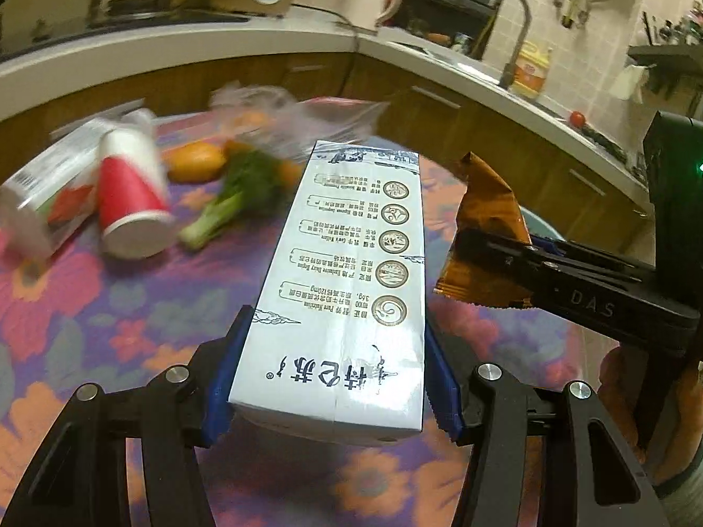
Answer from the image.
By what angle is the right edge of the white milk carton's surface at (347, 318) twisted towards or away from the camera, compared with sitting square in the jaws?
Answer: away by 3°
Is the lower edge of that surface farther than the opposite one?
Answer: no
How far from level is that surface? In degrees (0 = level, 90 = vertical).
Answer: 12°
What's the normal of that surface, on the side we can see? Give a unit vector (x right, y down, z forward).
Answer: x=0.10, y=-0.58, z=-0.81
